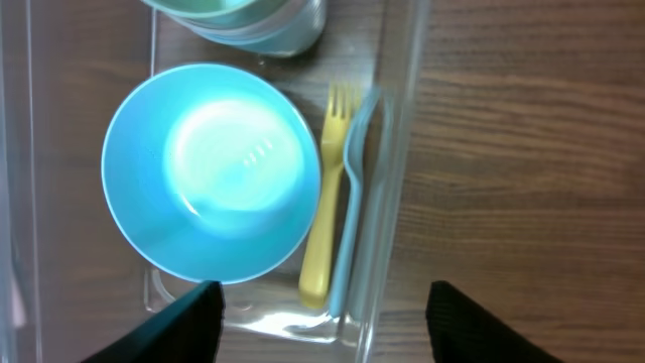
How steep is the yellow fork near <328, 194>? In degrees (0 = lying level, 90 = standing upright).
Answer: 3°
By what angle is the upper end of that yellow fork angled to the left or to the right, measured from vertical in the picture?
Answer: 7° to the right
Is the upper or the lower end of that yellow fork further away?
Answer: the lower end
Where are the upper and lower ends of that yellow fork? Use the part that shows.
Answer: <342, 84> and <314, 308>
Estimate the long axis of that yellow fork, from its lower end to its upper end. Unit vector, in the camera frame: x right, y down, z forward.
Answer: [0.12, -0.99, -0.11]
